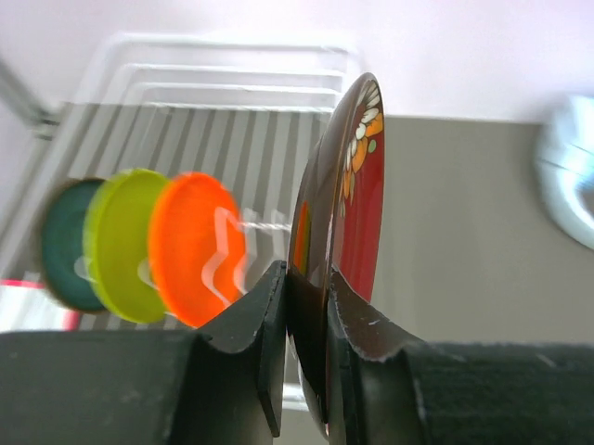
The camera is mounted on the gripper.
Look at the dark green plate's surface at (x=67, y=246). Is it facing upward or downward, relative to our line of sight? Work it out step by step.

Normal (right, down, forward): x=0.92, y=-0.16, z=-0.36
Result: Up

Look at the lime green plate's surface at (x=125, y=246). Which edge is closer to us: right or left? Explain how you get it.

Normal (right, down, forward): x=0.94, y=-0.11, z=-0.31
Result: Left

